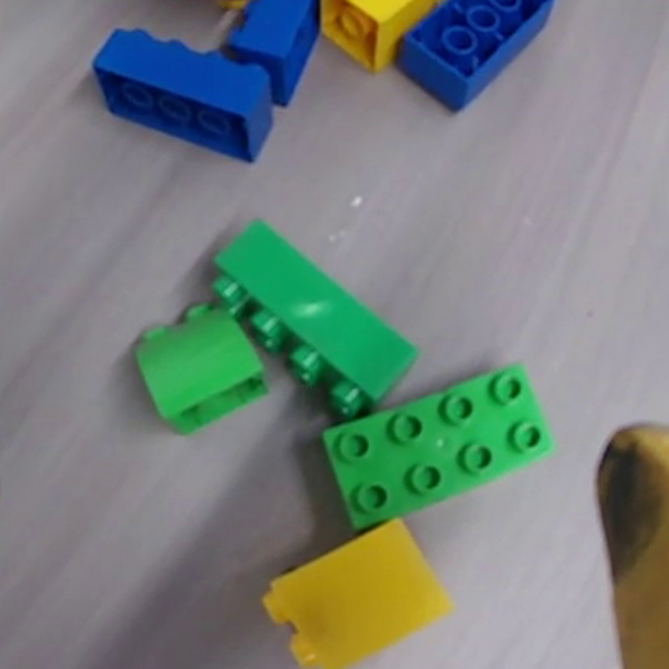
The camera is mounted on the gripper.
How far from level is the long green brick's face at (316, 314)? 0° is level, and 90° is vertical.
2 deg
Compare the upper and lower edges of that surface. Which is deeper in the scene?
the upper edge
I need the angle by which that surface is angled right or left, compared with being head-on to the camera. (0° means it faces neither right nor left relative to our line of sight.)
left by 1 deg
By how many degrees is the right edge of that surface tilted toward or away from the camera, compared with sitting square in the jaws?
toward the camera by 4 deg
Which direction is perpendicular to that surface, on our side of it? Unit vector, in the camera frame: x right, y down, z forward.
(0.01, -0.26, -0.97)
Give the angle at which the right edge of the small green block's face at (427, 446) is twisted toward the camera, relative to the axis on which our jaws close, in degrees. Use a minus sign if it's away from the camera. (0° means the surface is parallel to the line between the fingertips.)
4
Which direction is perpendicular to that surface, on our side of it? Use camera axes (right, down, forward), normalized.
(0.02, -0.29, -0.96)
